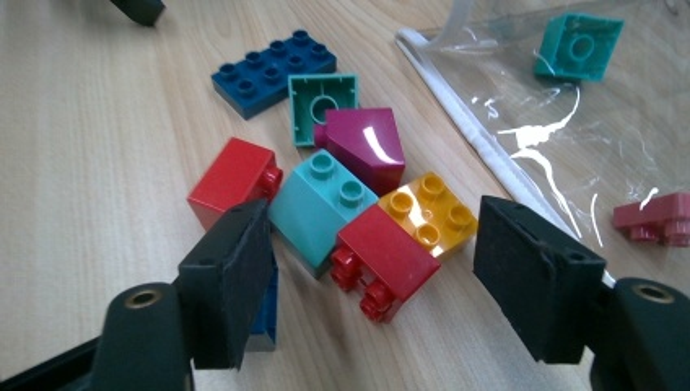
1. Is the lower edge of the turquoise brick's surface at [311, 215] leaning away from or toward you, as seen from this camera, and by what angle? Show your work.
Normal (right, down, forward): [-0.44, 0.03, -0.90]
Result: Away from me by 5 degrees.
